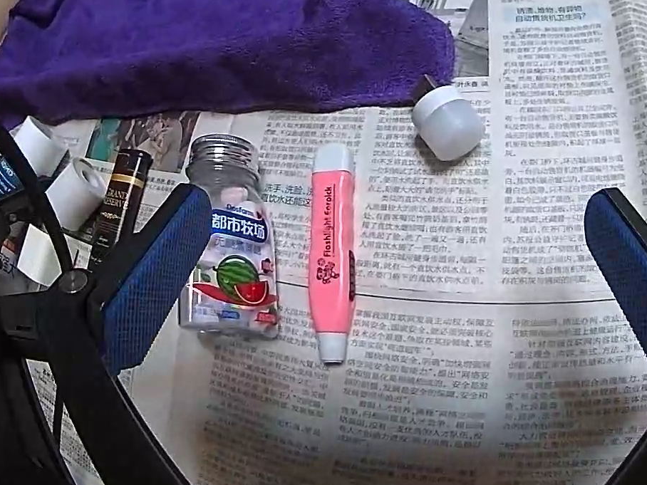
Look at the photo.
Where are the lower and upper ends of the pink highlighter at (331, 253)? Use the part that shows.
(334, 363) and (331, 142)

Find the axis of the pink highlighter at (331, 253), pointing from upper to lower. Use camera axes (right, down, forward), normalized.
(-0.01, 0.98, -0.20)

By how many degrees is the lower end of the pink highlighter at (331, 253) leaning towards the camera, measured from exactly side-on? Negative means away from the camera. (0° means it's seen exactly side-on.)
11

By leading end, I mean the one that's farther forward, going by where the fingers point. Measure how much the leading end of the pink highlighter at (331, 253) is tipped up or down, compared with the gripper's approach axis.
up by 40 deg

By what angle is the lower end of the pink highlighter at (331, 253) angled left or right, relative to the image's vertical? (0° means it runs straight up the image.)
right by 1 deg

